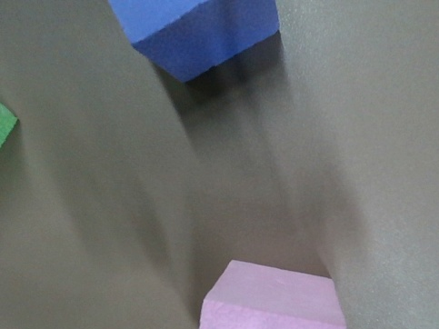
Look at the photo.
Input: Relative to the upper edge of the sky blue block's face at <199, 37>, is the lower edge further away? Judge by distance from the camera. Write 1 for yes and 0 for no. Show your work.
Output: Normal (right, down, forward): (0.45, 0.88, -0.12)
Result: 1
